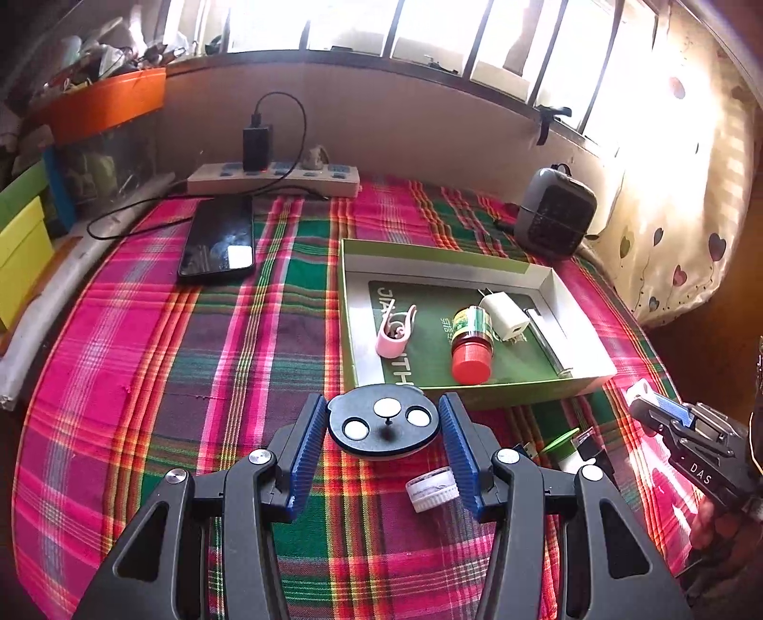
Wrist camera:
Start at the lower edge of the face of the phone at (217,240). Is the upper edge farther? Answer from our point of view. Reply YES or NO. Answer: YES
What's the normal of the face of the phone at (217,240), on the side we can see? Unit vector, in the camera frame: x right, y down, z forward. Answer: [0.22, -0.69, -0.69]
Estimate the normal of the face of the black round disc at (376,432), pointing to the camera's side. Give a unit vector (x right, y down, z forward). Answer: [-0.02, -0.79, -0.61]
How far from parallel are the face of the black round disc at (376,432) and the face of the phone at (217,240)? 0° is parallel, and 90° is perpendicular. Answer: 15°
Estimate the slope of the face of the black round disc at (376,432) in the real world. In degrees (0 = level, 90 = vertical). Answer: 14°
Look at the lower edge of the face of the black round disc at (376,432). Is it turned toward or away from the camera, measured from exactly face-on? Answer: toward
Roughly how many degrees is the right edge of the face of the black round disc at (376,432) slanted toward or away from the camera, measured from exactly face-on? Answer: toward by 2°
